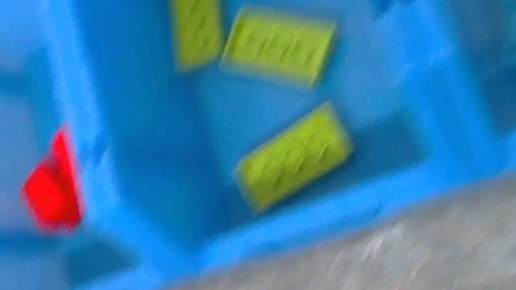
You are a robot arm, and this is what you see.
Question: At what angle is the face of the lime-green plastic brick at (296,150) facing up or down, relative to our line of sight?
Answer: 2° up

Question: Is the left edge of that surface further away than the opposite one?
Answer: yes

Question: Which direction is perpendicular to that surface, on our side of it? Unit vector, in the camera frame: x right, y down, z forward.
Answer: [-0.45, -0.05, -0.89]

